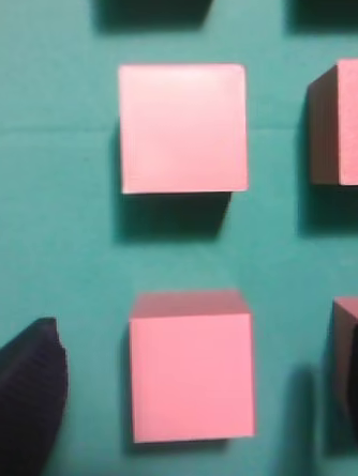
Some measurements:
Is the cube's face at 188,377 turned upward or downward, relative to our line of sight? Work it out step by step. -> Normal (right, down, forward): (-0.03, 0.08, -1.00)
Result: Down.
